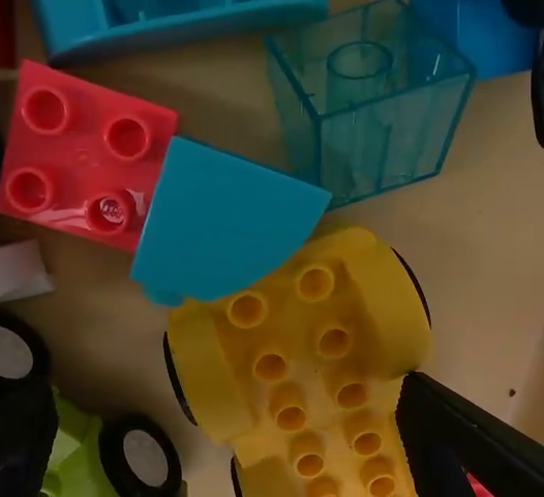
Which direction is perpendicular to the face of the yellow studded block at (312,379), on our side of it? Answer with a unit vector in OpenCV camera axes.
[0.17, 0.25, -0.95]
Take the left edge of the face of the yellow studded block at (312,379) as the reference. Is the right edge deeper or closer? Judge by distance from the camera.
Deeper
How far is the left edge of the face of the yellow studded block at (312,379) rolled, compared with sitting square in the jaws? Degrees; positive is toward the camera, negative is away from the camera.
4
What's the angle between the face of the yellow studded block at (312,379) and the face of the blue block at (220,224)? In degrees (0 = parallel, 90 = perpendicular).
4°
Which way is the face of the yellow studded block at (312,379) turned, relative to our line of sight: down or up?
Down
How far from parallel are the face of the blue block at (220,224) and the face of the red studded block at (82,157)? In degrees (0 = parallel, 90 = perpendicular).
6°
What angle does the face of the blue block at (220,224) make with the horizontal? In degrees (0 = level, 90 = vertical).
4°
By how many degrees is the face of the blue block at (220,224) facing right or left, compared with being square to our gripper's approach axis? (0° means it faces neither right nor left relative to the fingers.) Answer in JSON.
{"direction": "right", "degrees": 2}
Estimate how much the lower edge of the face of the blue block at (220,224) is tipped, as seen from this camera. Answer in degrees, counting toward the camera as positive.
-15
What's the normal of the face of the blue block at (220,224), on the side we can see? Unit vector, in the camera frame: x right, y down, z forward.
[0.15, 0.32, -0.94]
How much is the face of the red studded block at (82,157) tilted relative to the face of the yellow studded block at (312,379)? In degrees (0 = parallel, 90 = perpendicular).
2°
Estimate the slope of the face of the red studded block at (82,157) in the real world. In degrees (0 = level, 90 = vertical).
2°
